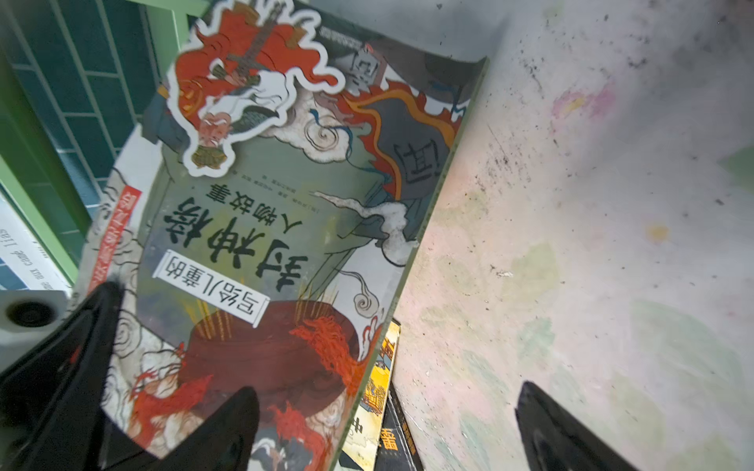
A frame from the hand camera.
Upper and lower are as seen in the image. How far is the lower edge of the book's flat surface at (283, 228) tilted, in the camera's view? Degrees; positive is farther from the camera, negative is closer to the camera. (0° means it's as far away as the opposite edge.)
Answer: -14
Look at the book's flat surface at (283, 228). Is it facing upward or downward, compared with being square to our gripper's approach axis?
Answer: up
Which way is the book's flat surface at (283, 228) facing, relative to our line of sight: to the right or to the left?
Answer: left
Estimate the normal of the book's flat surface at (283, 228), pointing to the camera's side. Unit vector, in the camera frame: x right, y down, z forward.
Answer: x=-0.11, y=-0.19, z=-0.97
